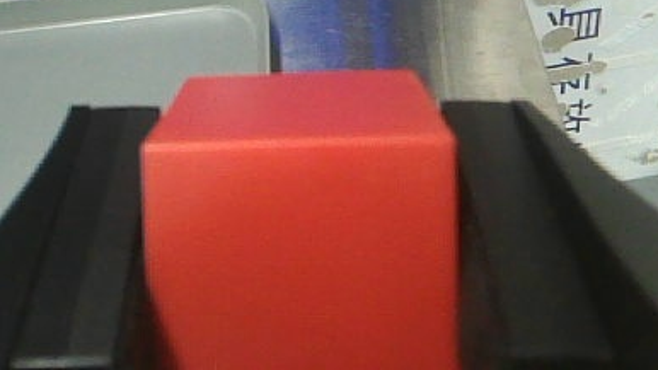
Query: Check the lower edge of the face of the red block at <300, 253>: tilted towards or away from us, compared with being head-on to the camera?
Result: away from us
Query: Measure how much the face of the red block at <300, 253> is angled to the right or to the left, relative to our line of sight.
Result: to the right by 5 degrees
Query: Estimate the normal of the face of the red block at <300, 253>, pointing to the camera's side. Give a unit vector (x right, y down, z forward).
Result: (0.11, 0.36, -0.93)
